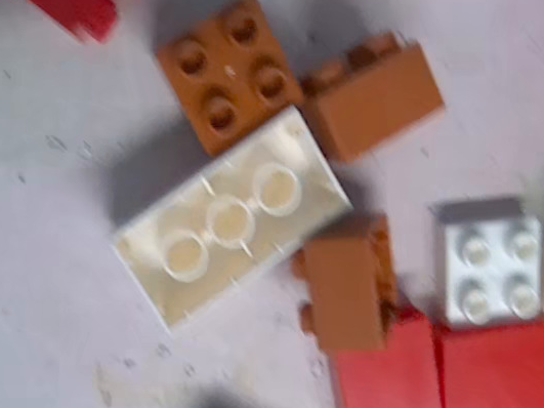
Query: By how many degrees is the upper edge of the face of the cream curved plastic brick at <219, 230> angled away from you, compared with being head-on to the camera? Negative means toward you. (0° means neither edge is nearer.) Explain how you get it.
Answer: Normal (right, down, forward): [0.16, 0.08, -0.98]
Result: -7
